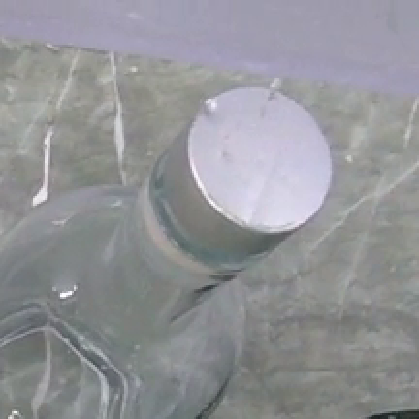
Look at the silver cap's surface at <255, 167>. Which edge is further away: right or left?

The right edge

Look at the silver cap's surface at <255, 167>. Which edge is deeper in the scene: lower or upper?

The upper edge

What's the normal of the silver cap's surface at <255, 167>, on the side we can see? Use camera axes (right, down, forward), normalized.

(0.34, -0.41, -0.85)

